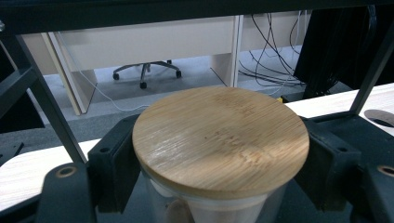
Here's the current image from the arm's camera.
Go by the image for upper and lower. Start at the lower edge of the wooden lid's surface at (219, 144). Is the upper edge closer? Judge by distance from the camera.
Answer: No
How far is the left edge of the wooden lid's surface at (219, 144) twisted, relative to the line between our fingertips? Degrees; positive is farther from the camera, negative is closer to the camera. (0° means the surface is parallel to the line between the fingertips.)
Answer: 1
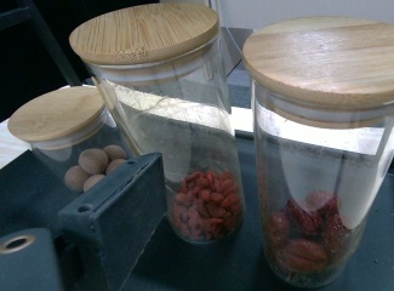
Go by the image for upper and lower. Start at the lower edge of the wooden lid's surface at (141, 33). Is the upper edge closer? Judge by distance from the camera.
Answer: No
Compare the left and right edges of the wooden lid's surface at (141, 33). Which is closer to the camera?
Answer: The right edge
